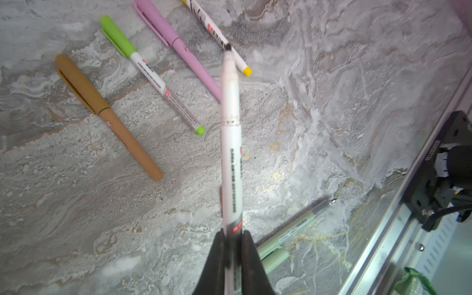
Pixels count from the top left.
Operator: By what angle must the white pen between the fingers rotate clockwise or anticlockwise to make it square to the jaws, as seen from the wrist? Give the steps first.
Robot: Ends: upper (229,43); lower (234,294)
Axis, lower to upper (right, down, forward): (-0.02, -0.98, -0.18)
Fingers: (-0.02, -0.46, 0.89)
Result: Turn it clockwise by 1°.
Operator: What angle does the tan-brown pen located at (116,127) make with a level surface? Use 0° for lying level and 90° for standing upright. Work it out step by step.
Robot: Ends: upper (54,56); lower (161,178)
Axis, lower to upper (right, down, forward): (-0.63, -0.76, -0.15)
Up: (0.25, -0.05, -0.97)
Result: 1°.
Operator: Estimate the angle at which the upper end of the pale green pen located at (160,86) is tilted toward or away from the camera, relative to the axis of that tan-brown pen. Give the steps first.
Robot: Ends: upper (100,18); lower (202,133)
Axis, lower to upper (right, down, forward): (-0.68, -0.72, -0.13)
Other ends: upper (54,56); lower (161,178)
Other axis, lower to upper: (-0.63, -0.76, -0.15)
Result: Away by 1°.
